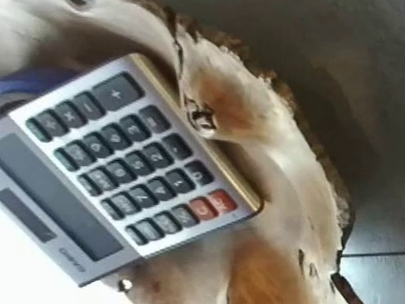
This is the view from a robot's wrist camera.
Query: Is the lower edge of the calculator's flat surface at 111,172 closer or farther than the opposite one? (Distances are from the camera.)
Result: Farther.
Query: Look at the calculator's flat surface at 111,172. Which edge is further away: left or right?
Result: The left edge.
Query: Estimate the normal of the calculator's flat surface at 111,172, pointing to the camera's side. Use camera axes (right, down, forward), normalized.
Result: x=-0.49, y=0.48, z=-0.73
